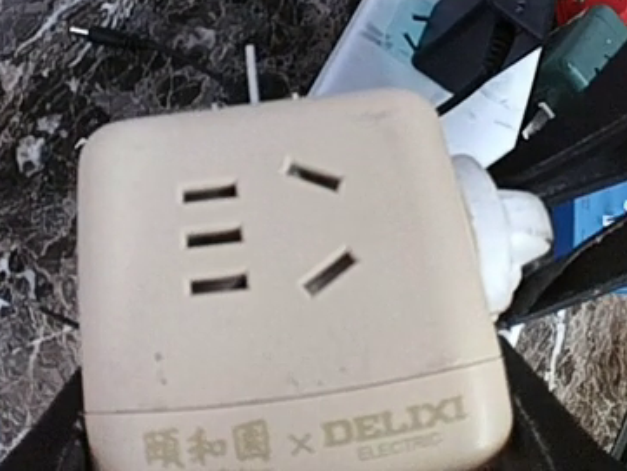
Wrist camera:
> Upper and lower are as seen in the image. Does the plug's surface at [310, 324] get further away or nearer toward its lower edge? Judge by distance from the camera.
nearer
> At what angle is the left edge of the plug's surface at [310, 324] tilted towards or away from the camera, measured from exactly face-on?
towards by 2°
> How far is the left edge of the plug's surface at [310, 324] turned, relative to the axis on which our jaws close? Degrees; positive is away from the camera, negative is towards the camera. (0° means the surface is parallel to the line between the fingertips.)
-2
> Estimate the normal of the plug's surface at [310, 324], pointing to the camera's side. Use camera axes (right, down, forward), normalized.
x=0.04, y=-0.29, z=-0.95
